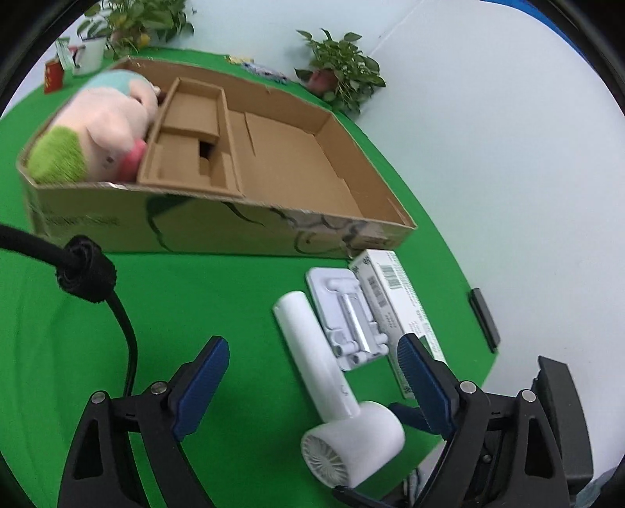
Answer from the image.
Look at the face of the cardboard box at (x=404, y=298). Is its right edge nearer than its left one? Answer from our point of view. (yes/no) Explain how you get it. Normal (right, down, forward): x=0.50, y=-0.57, z=-0.66
Result: No.
